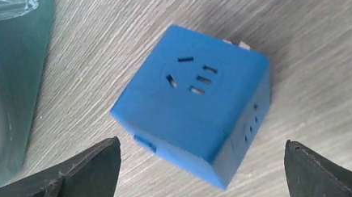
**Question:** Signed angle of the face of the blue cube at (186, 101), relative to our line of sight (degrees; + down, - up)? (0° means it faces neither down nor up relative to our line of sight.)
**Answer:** -27

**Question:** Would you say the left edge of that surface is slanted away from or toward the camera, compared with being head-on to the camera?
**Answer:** Away from the camera.

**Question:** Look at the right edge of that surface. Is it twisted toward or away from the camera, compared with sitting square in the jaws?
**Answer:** Toward the camera.

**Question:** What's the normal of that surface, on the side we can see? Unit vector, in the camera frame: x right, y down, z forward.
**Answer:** x=-0.25, y=-0.45, z=-0.86

